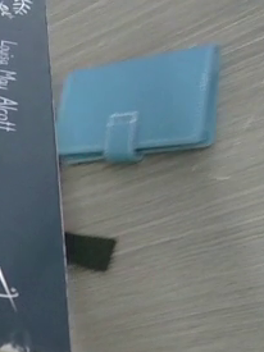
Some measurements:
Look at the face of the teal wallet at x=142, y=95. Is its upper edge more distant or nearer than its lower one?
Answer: More distant.
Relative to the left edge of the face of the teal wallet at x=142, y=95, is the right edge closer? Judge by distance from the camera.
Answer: Yes.
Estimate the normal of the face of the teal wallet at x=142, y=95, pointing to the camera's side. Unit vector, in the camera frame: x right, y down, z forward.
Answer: [-0.26, -0.45, -0.86]
